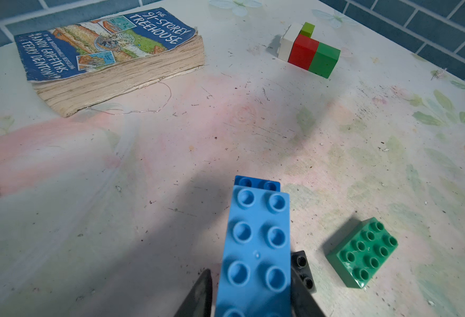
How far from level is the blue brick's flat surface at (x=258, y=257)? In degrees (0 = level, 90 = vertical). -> 3°
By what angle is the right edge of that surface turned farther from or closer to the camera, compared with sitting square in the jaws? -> 5° farther
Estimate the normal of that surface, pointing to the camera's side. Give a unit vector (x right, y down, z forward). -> [0.01, -0.50, -0.87]
